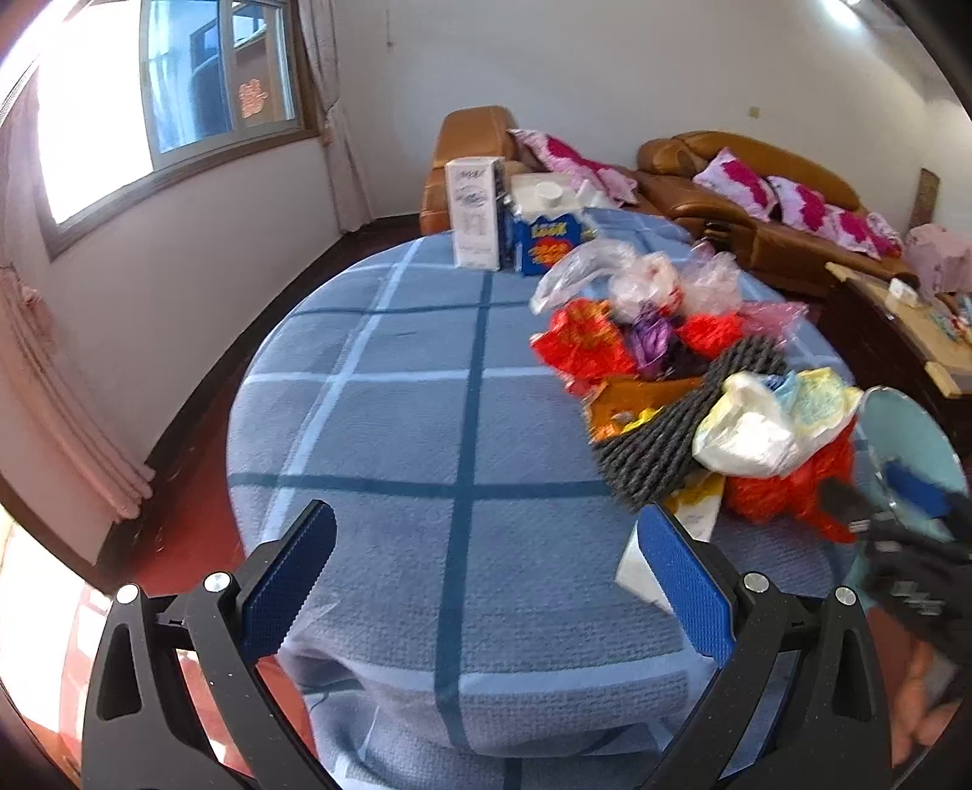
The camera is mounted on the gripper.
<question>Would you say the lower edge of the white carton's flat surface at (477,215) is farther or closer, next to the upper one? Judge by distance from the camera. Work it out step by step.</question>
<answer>Normal (right, down, forward): (-0.34, 0.64, -0.69)
Result: Farther.</answer>
